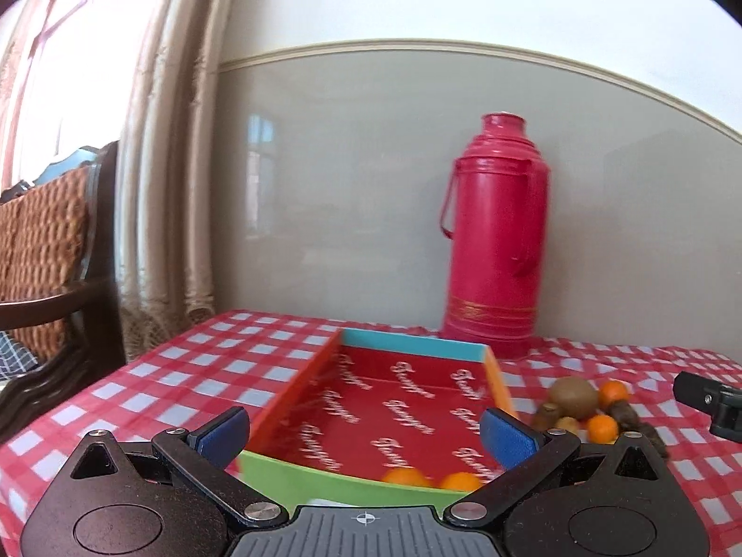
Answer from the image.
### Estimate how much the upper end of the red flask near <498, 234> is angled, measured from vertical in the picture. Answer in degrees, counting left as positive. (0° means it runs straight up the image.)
-2

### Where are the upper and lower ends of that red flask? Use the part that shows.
<497, 113> and <488, 357>

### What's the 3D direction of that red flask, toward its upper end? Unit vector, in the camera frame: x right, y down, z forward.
(0.00, -0.99, -0.16)

